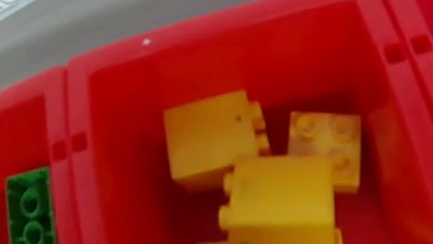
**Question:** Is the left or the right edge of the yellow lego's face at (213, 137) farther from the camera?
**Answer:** the left edge

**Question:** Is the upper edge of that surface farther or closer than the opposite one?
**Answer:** farther

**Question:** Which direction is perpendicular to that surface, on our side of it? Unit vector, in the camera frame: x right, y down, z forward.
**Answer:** [-0.20, -0.32, -0.93]

